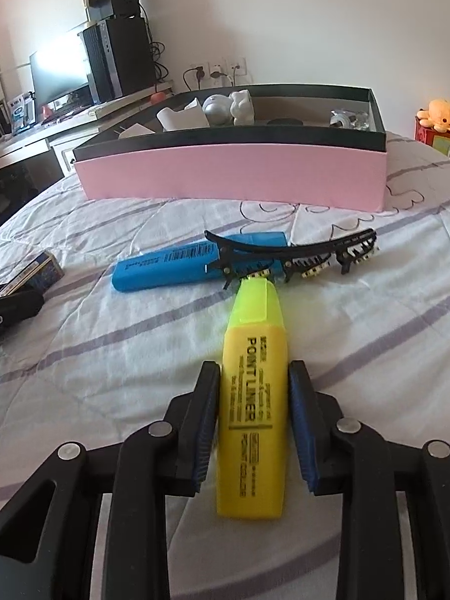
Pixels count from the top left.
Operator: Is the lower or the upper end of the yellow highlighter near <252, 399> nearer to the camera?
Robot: the lower end
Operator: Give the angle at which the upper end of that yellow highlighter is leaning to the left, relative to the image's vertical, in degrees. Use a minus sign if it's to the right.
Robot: -2
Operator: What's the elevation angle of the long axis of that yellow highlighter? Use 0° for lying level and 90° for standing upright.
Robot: 9 deg
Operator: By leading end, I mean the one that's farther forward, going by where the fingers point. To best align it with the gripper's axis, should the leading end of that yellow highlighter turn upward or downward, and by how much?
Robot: turn it 40 deg downward
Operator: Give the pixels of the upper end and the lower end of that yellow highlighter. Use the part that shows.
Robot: <256, 277> and <248, 518>
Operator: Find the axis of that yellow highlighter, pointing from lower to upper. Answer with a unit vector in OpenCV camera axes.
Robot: [0.08, -0.83, 0.56]
